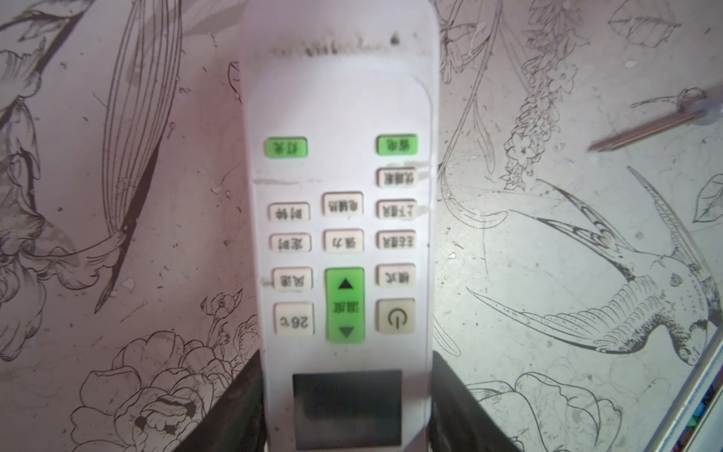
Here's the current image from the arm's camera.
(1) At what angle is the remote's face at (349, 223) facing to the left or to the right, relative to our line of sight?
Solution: 1 deg right.
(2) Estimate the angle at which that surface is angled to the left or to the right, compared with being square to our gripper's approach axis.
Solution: 1 deg left.
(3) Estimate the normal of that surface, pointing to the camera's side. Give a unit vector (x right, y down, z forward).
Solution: (0.06, 0.14, -0.99)
